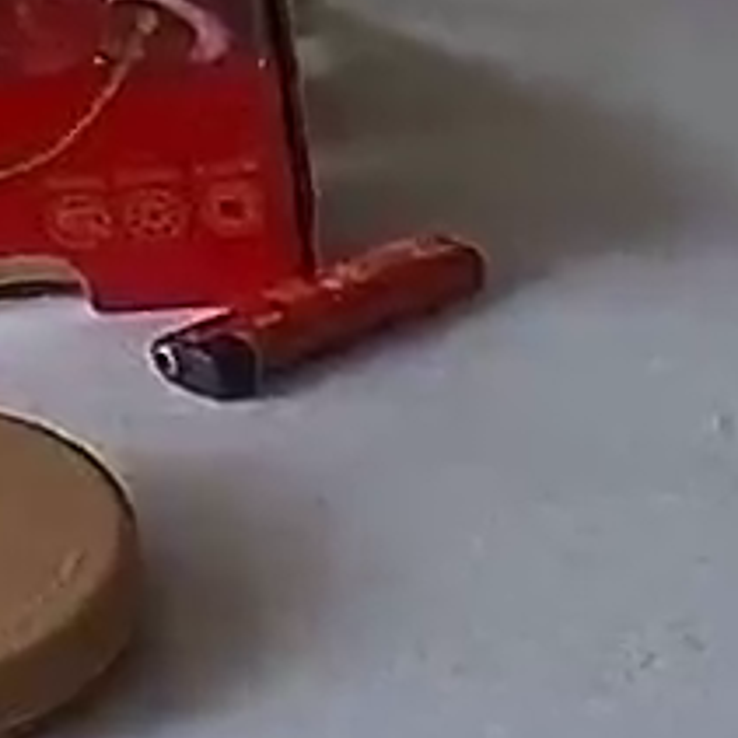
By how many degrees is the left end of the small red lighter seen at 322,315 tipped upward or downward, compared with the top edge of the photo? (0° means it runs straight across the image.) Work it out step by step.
Ends: left 166,383; right 479,251
Result: 23° down
